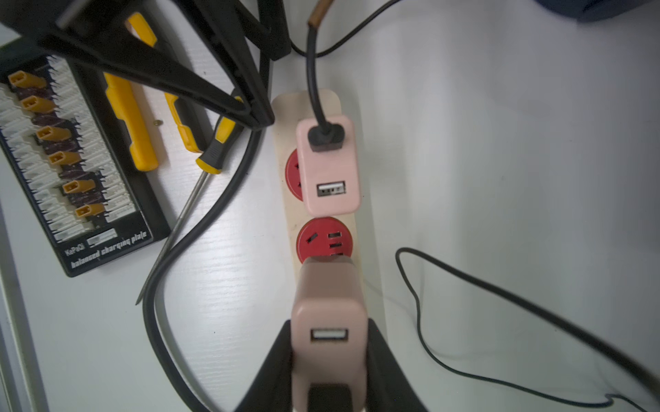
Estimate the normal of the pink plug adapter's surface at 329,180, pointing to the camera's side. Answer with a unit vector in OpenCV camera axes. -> [0.06, 0.19, -0.98]
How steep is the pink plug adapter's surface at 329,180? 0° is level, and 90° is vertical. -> 4°
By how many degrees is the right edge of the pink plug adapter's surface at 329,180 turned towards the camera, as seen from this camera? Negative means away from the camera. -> -4
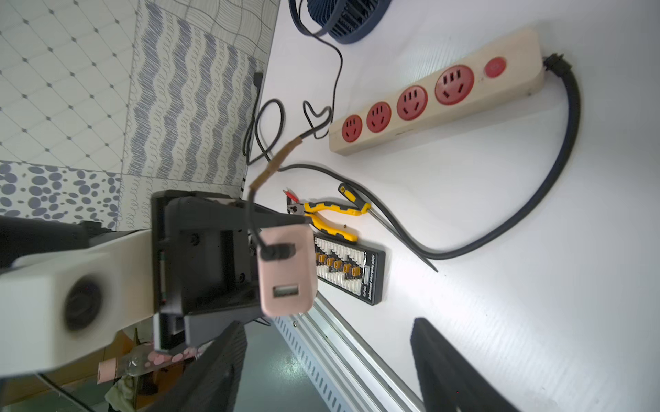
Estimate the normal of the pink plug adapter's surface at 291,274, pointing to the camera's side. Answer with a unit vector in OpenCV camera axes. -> [0.06, -0.08, -0.99]
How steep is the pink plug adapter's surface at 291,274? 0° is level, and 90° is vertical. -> 48°
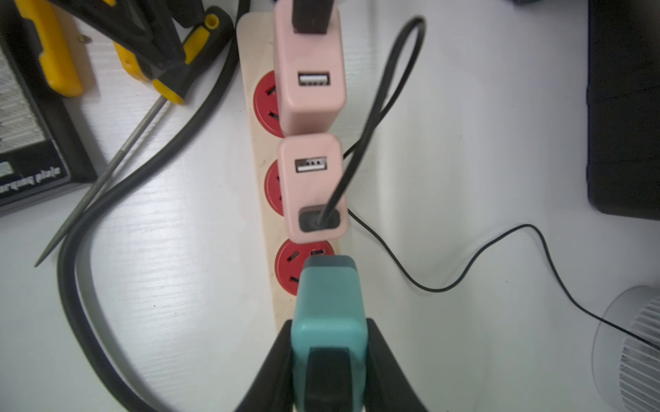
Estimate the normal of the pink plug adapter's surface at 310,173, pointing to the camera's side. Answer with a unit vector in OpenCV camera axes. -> [0.15, 0.04, -0.99]
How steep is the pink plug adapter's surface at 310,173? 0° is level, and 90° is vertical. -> 6°
